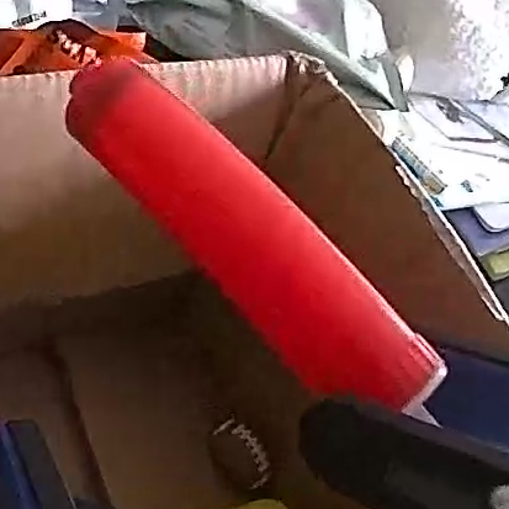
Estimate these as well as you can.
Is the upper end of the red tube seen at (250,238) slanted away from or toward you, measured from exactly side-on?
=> Away.
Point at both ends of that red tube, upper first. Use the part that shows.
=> (79,71) and (405,417)
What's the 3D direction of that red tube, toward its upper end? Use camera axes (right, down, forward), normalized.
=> [-0.68, -0.70, 0.24]
